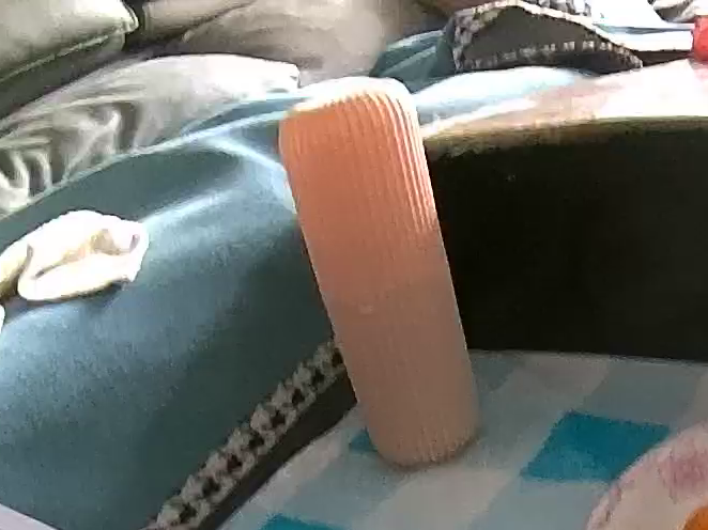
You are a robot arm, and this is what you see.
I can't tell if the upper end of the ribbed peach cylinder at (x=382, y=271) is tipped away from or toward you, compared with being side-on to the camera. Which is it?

Toward.

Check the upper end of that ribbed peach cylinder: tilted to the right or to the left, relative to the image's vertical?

Left.

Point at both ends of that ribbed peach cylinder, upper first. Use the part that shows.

(x=339, y=80) and (x=432, y=465)

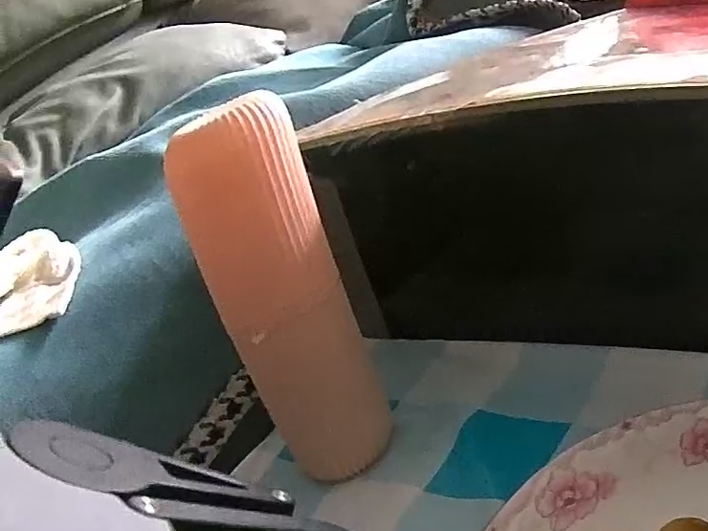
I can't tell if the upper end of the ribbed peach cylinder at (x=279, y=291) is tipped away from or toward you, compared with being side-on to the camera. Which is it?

Toward.

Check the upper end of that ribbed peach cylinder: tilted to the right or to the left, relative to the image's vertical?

Left.

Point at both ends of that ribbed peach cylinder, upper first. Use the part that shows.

(x=221, y=105) and (x=359, y=472)

